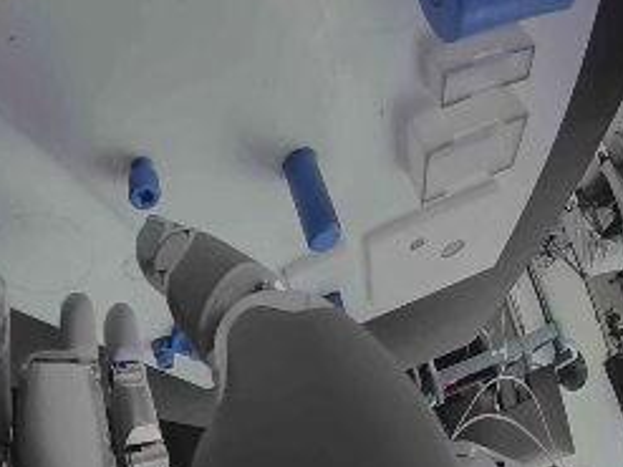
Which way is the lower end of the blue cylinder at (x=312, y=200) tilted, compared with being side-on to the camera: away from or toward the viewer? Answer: toward
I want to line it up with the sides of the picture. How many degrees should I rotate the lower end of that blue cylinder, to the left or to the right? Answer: turn it left by 19 deg
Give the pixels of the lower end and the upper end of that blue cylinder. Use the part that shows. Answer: (x=328, y=249) and (x=295, y=151)
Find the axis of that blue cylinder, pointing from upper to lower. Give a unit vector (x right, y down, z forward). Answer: [0.30, 0.80, -0.52]
